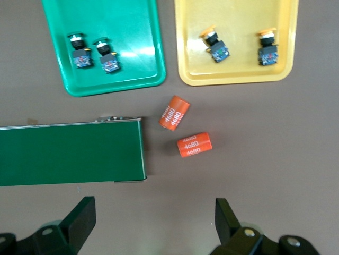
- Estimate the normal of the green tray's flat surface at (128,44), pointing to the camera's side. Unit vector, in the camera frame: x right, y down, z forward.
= x=-0.03, y=0.25, z=-0.97
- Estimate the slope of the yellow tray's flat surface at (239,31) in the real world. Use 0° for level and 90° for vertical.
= 0 degrees
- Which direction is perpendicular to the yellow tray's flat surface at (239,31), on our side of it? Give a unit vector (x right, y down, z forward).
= x=-0.03, y=0.24, z=-0.97
